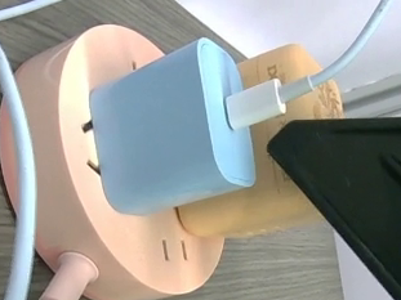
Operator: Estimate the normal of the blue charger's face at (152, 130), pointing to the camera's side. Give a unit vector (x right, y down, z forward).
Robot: (-0.44, -0.17, -0.88)
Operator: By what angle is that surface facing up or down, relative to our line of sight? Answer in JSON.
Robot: {"direction": "up", "degrees": 13}
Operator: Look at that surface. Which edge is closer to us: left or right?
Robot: right
